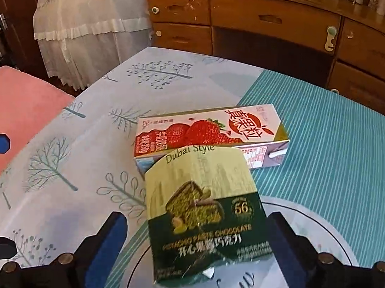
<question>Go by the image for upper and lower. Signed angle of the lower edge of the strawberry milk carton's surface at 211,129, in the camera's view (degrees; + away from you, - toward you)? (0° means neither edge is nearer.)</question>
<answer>-45</answer>
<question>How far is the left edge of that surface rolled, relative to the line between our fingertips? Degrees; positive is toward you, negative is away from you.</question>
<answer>-4</answer>
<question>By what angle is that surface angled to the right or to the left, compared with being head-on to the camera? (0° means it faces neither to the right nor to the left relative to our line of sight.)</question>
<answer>2 degrees to the left</answer>
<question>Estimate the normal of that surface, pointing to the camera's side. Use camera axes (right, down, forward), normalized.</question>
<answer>x=-0.08, y=-0.65, z=-0.75</answer>
